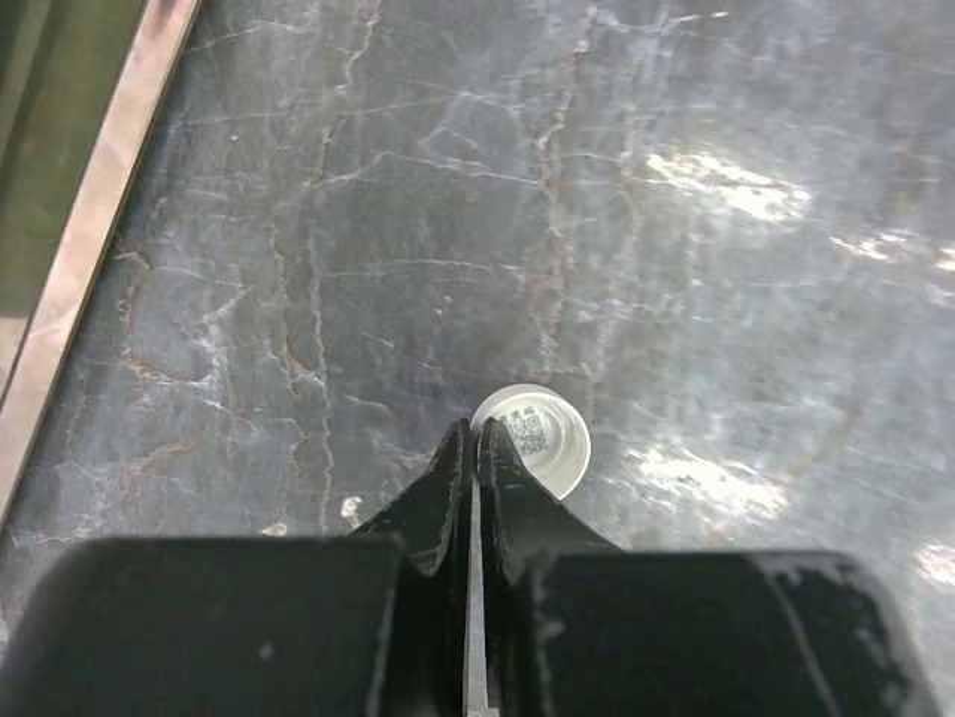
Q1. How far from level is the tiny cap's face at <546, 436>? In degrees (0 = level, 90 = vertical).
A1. 7°

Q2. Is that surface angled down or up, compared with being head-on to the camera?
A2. down

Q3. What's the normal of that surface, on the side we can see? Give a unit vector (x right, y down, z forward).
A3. x=-0.01, y=0.20, z=-0.98

